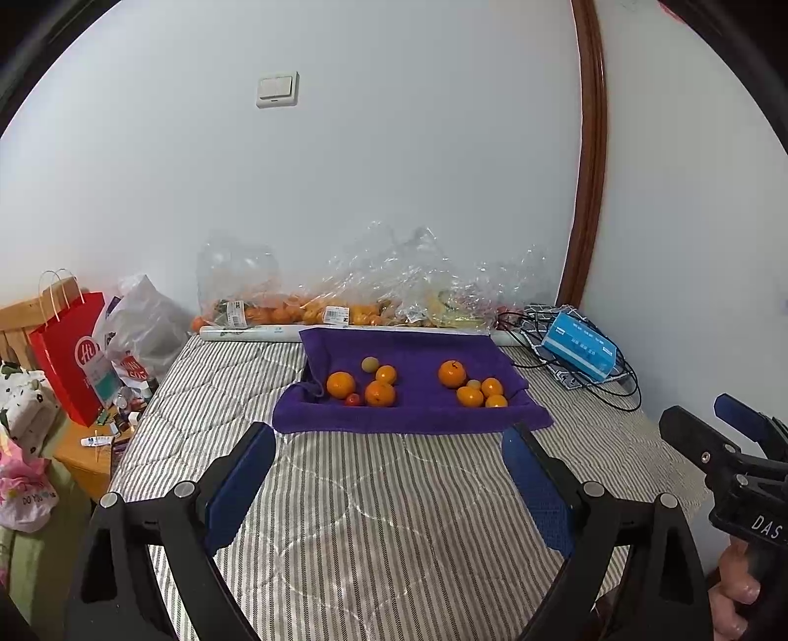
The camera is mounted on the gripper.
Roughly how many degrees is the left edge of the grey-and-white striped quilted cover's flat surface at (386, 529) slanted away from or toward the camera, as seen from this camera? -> toward by 5°
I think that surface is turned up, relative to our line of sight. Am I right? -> yes
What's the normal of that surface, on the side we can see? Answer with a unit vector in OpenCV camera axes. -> [0.09, -0.90, -0.43]
